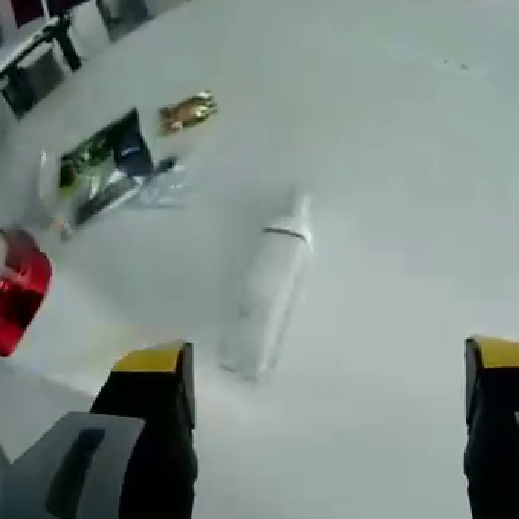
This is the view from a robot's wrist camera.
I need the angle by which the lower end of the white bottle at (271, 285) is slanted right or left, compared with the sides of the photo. 18 degrees left
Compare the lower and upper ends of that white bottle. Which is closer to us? Lower
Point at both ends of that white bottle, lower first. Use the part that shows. (242, 376) and (302, 194)
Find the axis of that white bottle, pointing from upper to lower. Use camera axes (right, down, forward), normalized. x=-0.32, y=0.86, z=-0.40
